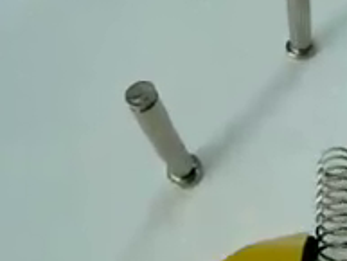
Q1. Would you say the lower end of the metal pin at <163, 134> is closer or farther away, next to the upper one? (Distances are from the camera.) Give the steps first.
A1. Ends: lower <194, 184>; upper <133, 83>
Axis, upper to lower (right, down, forward): [0.30, 0.54, 0.79]
Result: Farther away.

